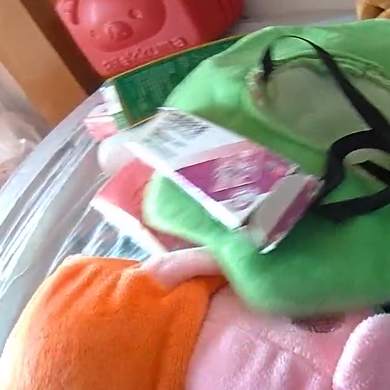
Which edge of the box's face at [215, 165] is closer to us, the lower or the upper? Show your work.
Normal (right, down, forward): x=-0.54, y=-0.57, z=-0.62
Result: lower
